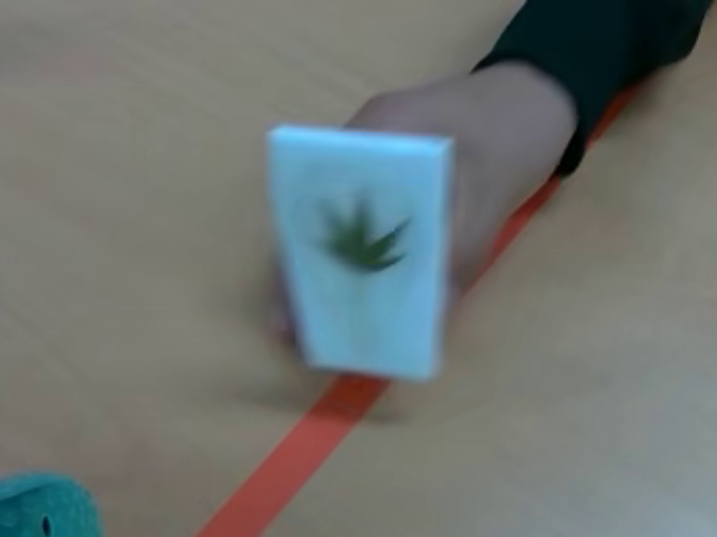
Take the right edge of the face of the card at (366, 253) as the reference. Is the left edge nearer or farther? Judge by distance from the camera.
Farther.

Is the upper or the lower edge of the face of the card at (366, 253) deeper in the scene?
Lower.

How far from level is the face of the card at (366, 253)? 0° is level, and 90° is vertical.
68°.

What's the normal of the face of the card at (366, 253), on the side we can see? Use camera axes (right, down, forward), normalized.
(-0.20, 0.44, -0.87)

